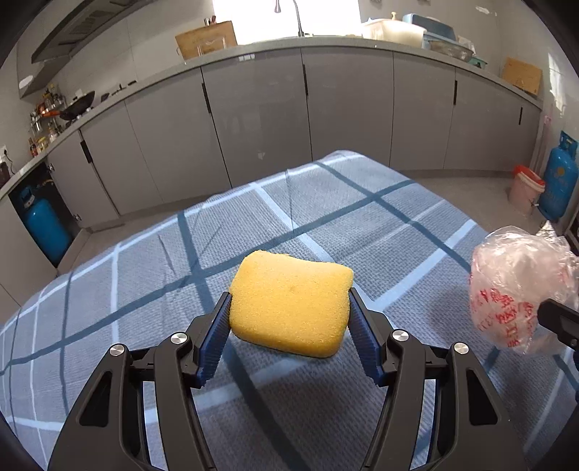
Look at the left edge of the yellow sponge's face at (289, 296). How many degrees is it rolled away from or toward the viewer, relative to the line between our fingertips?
Away by 5°.
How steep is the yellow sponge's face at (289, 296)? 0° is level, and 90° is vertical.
5°.
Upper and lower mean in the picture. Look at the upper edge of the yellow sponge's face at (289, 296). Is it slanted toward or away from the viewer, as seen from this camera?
Away.
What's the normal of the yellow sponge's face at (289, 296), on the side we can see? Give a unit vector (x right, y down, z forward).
(-0.07, -0.66, -0.75)
